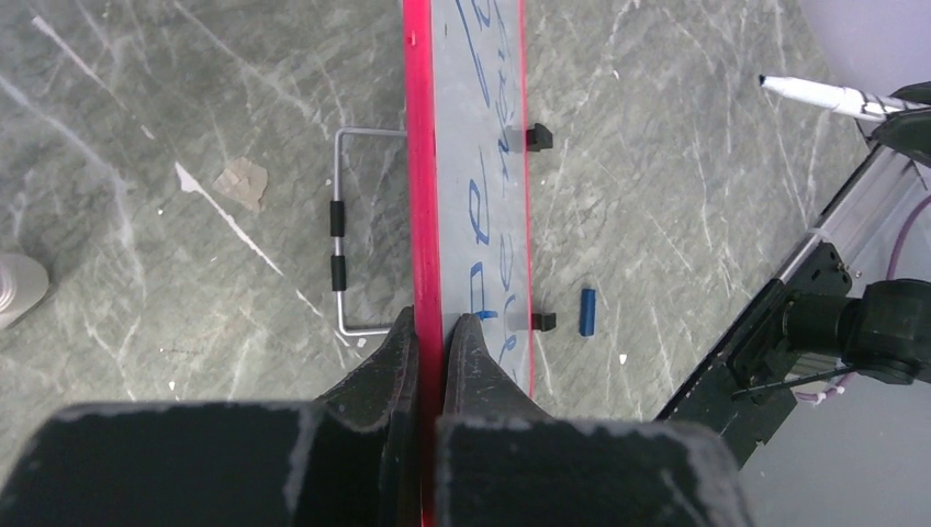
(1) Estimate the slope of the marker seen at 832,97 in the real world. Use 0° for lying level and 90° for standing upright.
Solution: 32°.
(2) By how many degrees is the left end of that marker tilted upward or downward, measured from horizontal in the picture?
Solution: 13° upward.
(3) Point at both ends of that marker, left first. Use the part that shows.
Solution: 758,79 and 919,117
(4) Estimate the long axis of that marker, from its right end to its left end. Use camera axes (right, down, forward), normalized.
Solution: (-0.92, -0.33, 0.20)
